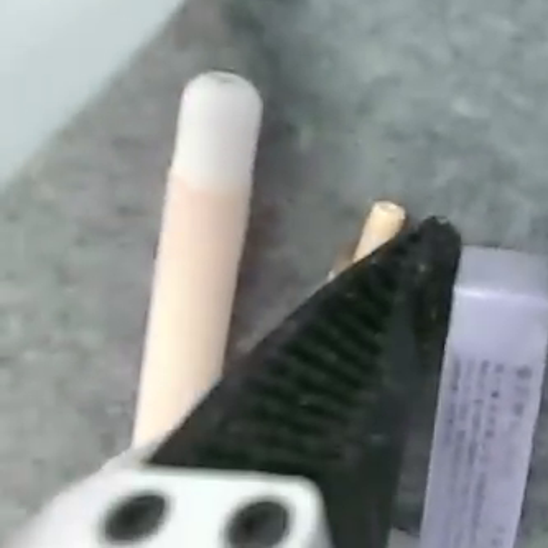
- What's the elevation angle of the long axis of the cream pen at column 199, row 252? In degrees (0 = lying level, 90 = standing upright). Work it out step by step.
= Ends: lower column 165, row 448; upper column 231, row 73
Axis, upper to lower (right, down, forward): (-0.15, 0.88, 0.45)
Up: (-0.31, 0.40, -0.86)
Result: 0 degrees.
